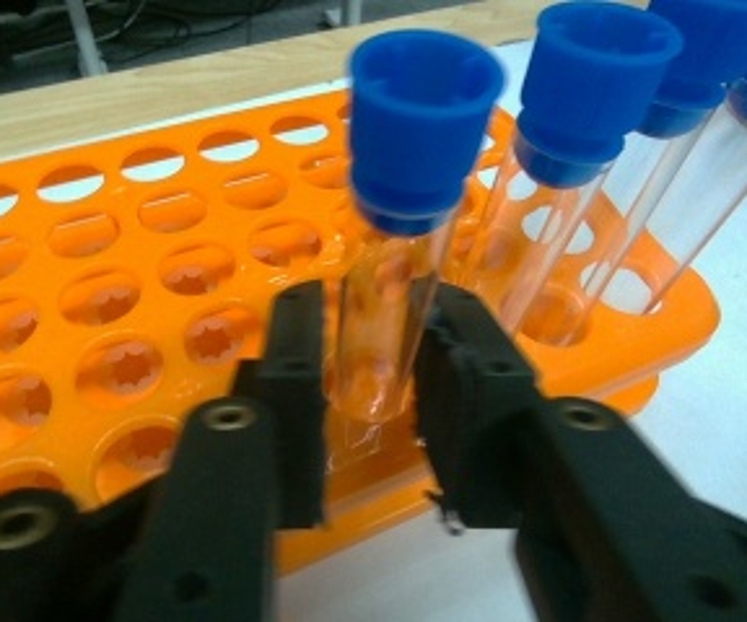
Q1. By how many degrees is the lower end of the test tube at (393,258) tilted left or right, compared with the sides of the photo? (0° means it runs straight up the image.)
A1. Left by 12 degrees

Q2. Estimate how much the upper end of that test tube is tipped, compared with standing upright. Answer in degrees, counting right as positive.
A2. 2

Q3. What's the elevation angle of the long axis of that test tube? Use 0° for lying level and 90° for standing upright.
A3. 87 degrees

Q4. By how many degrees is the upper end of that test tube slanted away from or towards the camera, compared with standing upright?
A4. Towards the camera by 2 degrees

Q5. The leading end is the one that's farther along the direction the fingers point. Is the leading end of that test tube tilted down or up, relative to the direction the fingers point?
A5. Down

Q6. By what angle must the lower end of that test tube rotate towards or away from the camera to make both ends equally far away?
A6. Turn it towards the camera by 55 degrees

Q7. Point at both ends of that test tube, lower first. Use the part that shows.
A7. (349,466) and (440,32)

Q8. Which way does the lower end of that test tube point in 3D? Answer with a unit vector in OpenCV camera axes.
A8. (-0.12, 0.61, 0.78)

